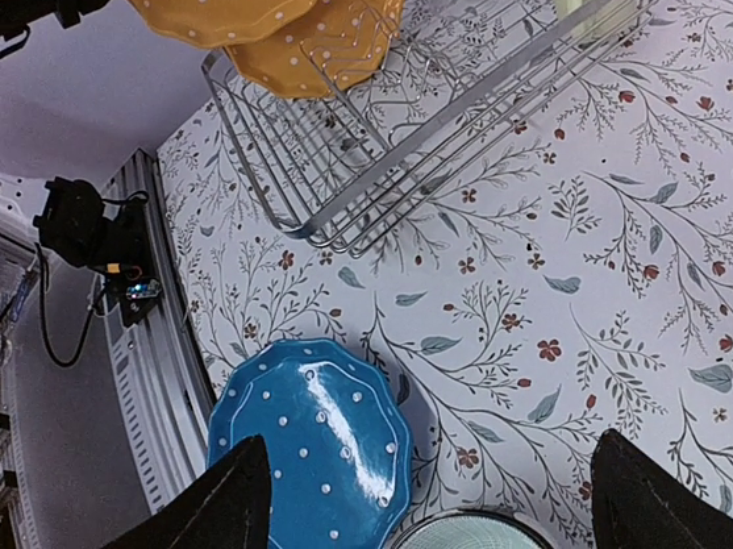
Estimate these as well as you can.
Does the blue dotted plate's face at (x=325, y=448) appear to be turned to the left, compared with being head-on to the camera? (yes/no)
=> Yes.
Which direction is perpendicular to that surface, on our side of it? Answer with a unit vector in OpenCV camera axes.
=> x=-0.44, y=-0.33, z=-0.84
